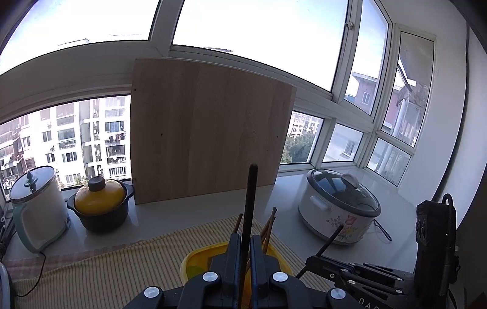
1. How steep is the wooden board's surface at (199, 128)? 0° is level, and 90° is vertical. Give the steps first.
Normal (right, down, forward): x=0.53, y=0.33, z=-0.78
Up: x=0.20, y=-0.92, z=-0.33
Result: 86°.
